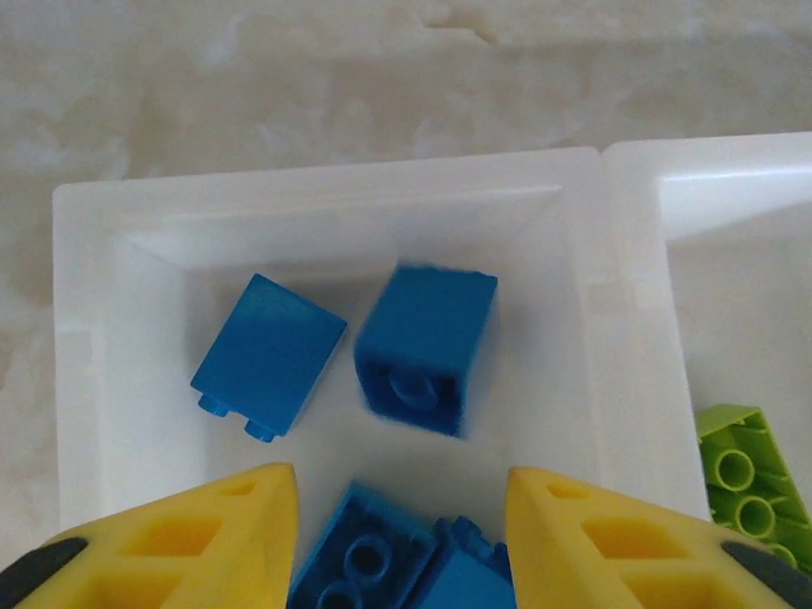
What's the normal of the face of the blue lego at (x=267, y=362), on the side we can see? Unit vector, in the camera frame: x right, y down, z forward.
(0.10, -0.13, -0.99)
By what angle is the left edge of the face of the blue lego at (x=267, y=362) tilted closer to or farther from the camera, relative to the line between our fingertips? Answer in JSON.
{"direction": "closer", "degrees": 5}
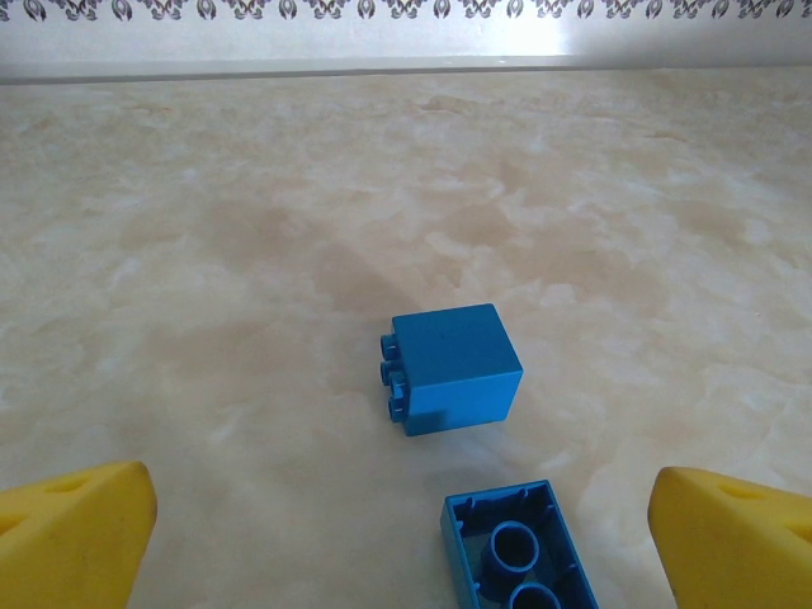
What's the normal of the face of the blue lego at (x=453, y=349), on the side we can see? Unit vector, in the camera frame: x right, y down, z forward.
(0.03, -0.67, -0.75)
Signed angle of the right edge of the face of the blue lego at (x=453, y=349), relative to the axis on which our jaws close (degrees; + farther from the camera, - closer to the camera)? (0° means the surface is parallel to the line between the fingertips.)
1
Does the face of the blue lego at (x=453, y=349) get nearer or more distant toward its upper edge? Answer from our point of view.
more distant
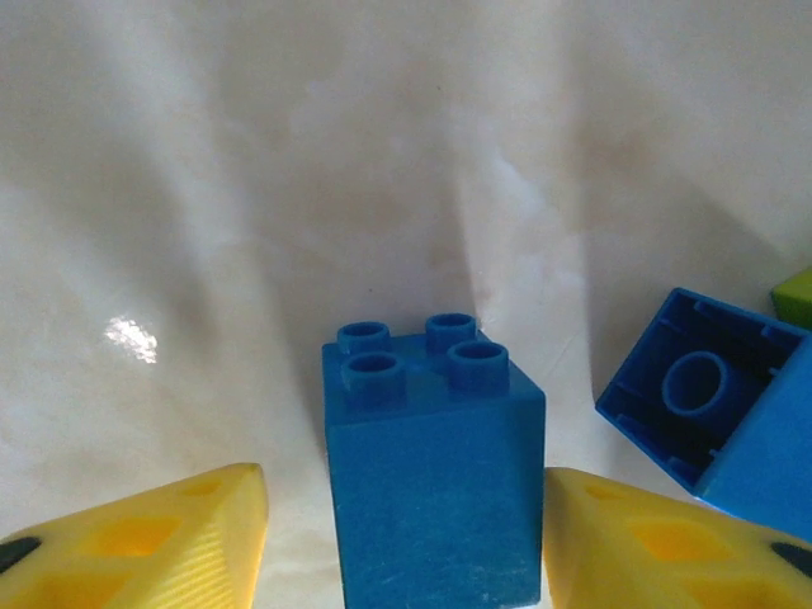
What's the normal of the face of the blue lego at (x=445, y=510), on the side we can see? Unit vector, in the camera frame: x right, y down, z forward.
(0.16, 0.23, -0.96)
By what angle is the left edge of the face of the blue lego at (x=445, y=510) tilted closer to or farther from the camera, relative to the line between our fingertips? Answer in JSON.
{"direction": "closer", "degrees": 9}
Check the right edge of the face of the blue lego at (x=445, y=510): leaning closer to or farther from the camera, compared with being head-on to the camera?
farther
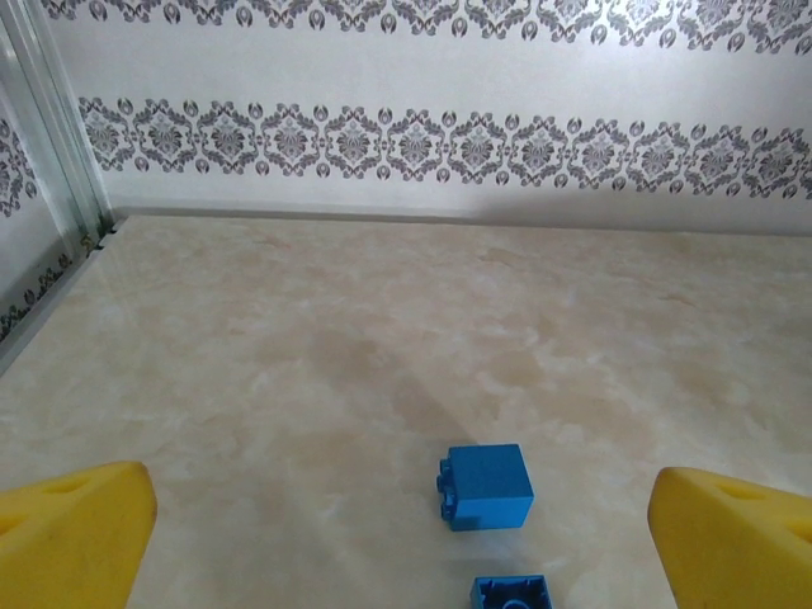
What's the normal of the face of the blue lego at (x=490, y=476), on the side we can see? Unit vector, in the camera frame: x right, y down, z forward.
(0.04, -0.76, -0.65)
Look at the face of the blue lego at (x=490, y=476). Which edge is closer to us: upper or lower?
lower
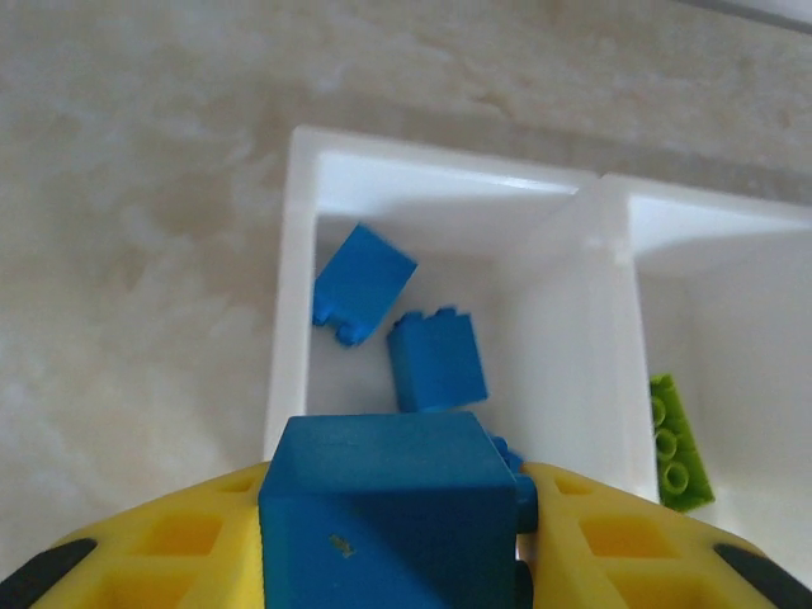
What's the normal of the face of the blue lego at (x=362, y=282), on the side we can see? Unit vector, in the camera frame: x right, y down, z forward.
(0.29, -0.24, -0.93)
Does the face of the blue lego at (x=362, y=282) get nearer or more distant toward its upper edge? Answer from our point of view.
more distant
